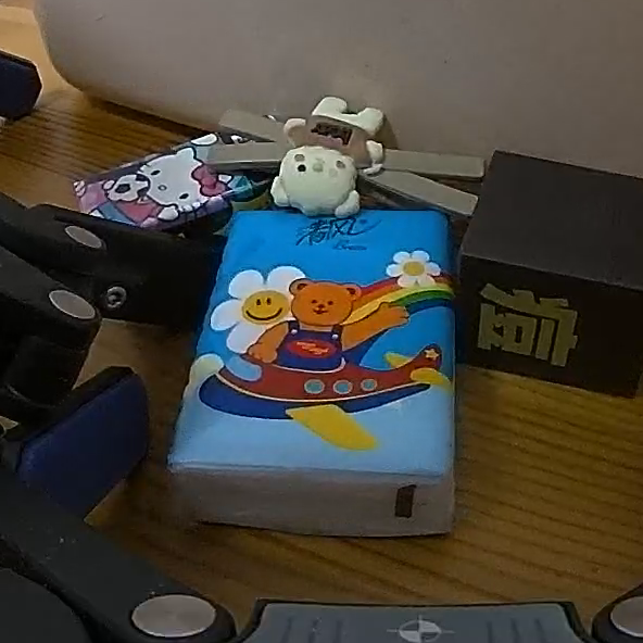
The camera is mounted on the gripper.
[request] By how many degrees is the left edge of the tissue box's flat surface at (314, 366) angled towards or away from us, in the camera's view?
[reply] away from us by 7 degrees
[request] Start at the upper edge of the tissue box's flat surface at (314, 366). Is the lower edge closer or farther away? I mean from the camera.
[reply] closer
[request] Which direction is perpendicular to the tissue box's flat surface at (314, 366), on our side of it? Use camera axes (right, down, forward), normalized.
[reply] [-0.08, -0.63, -0.77]
